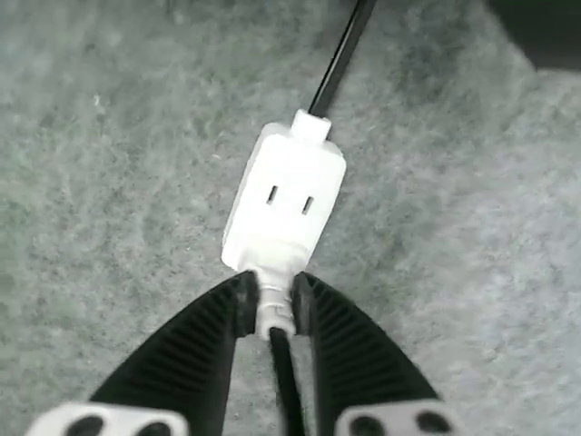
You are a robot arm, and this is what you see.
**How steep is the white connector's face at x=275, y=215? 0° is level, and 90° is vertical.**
2°.

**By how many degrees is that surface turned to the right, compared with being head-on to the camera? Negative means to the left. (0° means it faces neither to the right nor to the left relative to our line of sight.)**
1

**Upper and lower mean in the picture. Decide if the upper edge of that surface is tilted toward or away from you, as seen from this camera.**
Toward me.

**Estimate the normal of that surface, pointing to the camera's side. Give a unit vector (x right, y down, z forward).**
(0.06, 0.43, -0.90)

